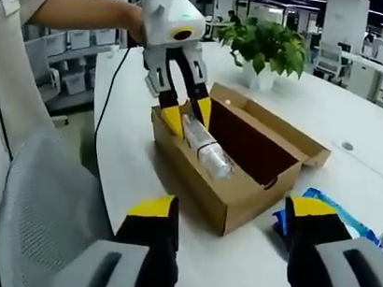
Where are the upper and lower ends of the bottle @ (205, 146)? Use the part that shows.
(184, 114) and (227, 176)

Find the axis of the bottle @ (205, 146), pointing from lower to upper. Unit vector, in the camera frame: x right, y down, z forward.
x=-0.37, y=-0.60, z=0.71

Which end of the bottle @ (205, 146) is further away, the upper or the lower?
the upper end

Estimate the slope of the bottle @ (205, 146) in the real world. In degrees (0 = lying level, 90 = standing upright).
3 degrees

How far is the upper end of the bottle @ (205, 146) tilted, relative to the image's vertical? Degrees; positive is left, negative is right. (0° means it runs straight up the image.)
35

